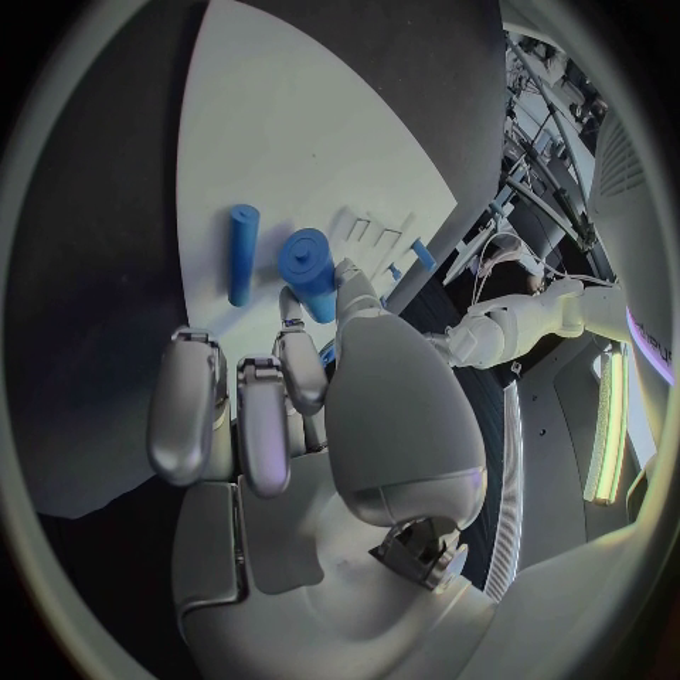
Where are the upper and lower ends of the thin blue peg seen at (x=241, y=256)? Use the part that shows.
(x=247, y=204) and (x=238, y=306)
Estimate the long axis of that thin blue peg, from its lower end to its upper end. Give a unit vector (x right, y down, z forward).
[0.42, -0.54, -0.73]
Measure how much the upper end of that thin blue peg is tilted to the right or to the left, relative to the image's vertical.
5° to the right
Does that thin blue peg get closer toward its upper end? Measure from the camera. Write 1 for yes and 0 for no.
1
